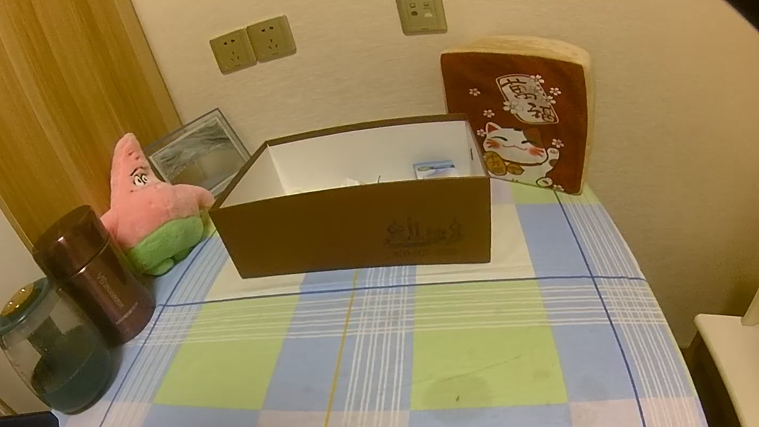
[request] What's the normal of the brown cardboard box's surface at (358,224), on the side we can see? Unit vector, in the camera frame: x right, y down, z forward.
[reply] x=-0.08, y=0.53, z=-0.84
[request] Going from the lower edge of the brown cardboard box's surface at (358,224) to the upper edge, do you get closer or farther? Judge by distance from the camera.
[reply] Closer
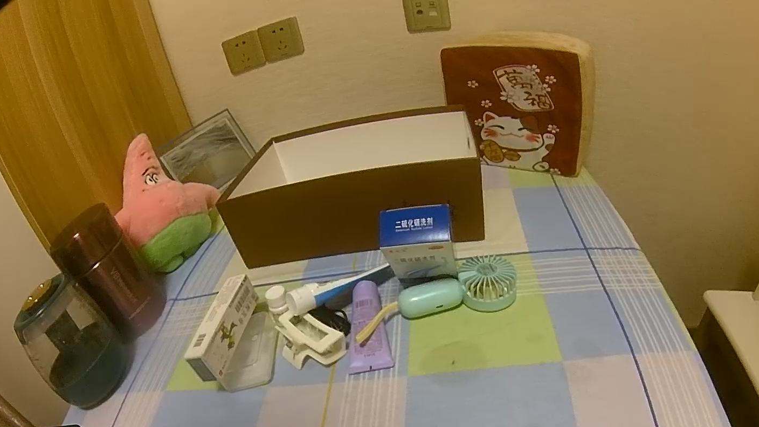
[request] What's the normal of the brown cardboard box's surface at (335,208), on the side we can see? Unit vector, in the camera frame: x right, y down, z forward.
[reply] x=-0.09, y=0.53, z=-0.85
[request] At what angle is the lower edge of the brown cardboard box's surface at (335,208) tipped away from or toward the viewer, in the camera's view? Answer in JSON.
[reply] {"direction": "away", "degrees": 32}
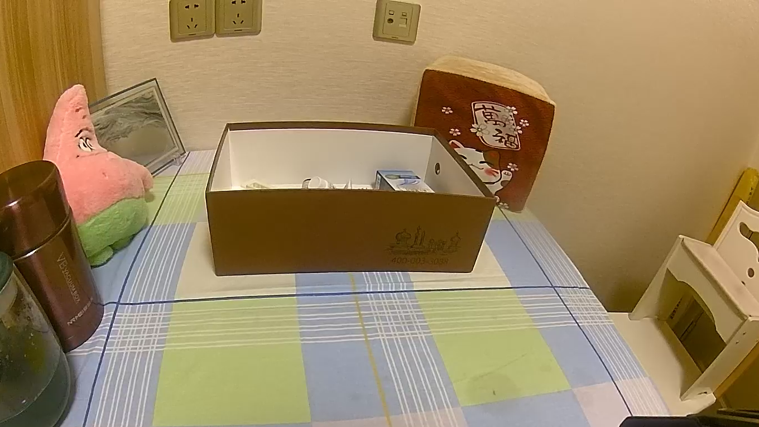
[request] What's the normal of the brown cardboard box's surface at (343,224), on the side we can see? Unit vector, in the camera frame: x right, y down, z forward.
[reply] x=0.19, y=0.53, z=-0.82
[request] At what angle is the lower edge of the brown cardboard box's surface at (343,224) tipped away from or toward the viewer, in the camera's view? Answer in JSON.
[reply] {"direction": "away", "degrees": 34}
